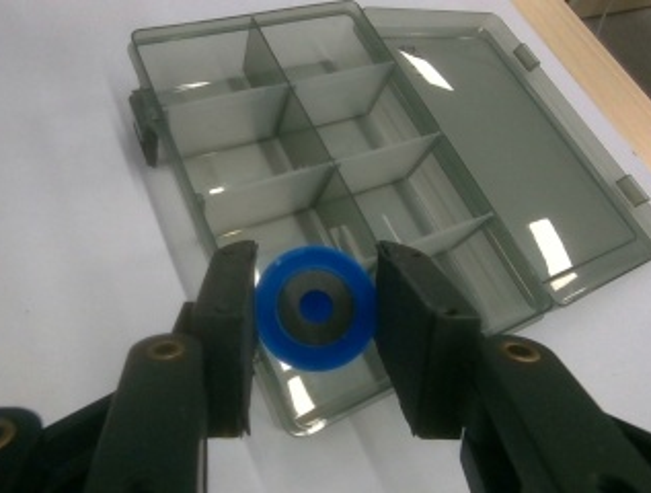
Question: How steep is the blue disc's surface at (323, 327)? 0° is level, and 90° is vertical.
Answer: 24°.

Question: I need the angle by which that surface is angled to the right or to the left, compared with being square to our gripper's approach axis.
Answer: Right by 1°.

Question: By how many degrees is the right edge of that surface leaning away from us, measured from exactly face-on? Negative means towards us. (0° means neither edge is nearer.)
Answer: 7

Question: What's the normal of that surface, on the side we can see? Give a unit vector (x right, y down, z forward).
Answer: (0.13, -0.04, -0.99)

